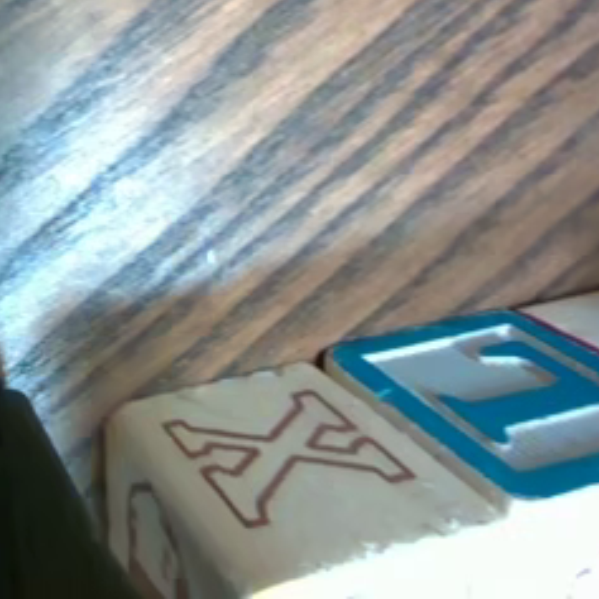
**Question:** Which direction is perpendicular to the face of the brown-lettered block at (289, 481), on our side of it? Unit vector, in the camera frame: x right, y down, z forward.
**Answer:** x=0.10, y=-0.86, z=-0.49

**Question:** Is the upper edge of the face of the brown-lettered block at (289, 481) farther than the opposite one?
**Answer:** Yes

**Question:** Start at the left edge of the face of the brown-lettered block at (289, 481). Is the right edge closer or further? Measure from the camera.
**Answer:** Further

